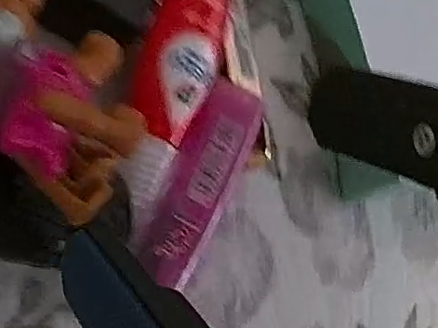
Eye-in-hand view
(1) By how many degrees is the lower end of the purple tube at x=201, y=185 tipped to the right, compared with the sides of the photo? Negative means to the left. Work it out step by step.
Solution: Ends: lower x=151, y=279; upper x=242, y=86
Result: -25
